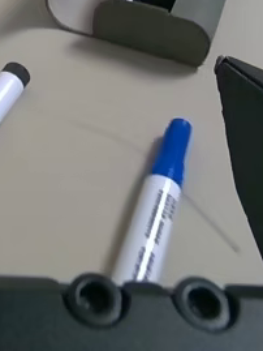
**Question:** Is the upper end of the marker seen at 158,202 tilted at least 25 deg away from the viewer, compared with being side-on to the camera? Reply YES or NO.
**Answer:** YES

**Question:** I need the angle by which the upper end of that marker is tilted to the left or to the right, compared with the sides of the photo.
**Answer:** right by 17 deg

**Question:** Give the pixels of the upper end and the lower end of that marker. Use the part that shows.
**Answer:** 183,120 and 131,289

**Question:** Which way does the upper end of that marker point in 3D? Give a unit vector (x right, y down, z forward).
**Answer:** (0.29, -0.73, 0.62)

